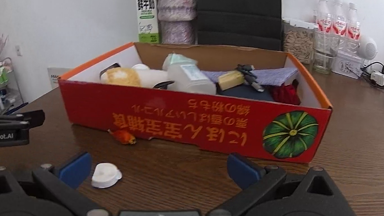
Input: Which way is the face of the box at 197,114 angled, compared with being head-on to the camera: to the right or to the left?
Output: left
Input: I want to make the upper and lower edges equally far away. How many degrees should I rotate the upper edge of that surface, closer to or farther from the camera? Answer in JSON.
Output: {"turn": "farther", "degrees": 33}
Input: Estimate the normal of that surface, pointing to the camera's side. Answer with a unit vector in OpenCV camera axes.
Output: [-0.23, 0.51, -0.83]
